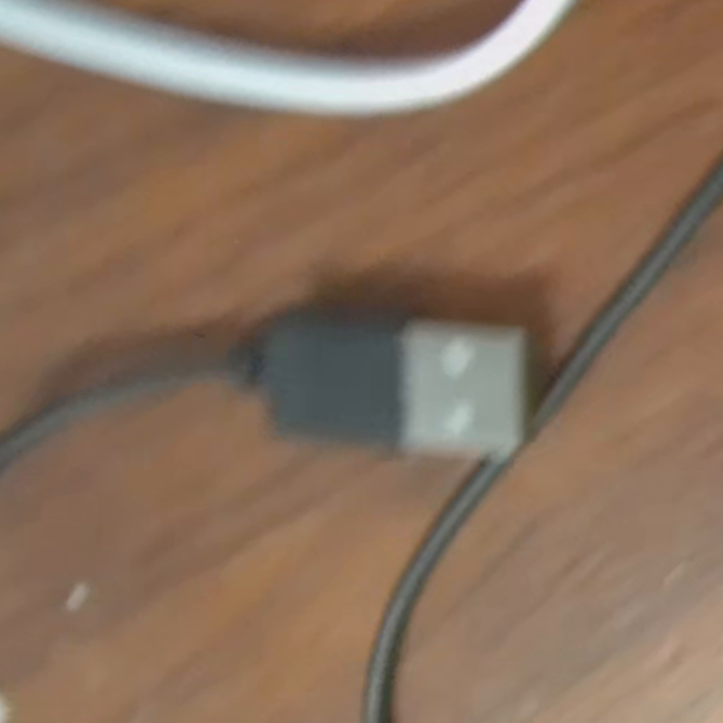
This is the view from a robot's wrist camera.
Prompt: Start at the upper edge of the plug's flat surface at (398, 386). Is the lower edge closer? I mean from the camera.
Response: No.

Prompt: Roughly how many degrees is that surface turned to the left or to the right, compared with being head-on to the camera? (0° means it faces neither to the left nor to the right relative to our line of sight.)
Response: 29° left.

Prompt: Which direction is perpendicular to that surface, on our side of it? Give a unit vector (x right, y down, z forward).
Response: [-0.49, 0.17, -0.85]

